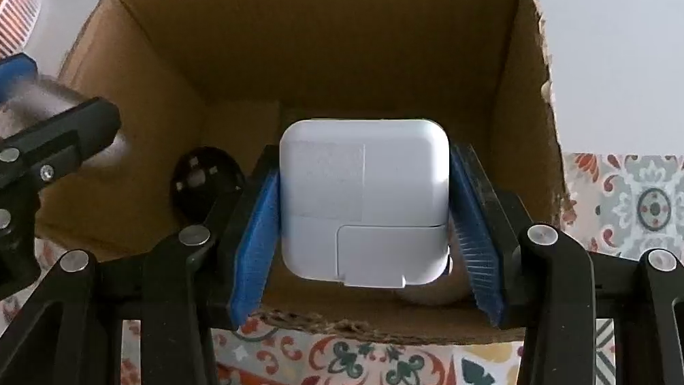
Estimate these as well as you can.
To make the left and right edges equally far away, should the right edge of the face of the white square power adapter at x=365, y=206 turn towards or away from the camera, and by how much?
Turn it 5 degrees away from the camera

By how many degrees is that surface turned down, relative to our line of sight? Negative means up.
4

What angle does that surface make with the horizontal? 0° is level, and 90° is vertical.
17 degrees

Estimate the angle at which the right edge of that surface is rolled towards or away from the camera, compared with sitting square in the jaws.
6 degrees towards the camera

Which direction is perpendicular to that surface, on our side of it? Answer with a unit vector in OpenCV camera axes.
(-0.15, 0.03, -0.99)

